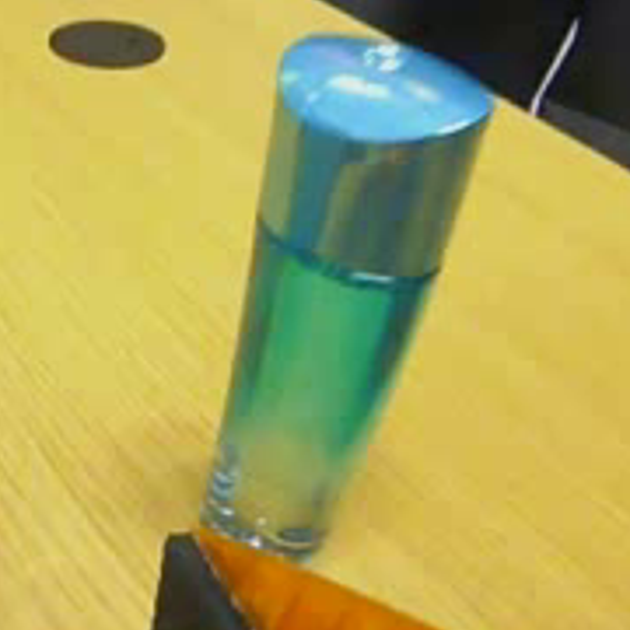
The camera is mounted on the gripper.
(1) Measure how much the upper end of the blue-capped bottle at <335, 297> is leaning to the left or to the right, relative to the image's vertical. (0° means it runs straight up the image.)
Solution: 17° right.
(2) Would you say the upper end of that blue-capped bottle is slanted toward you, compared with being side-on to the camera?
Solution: Yes.
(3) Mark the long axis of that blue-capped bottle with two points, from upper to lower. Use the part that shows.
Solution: <401, 45> and <248, 544>
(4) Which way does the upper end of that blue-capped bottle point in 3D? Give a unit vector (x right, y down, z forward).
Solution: x=0.18, y=-0.72, z=-0.67
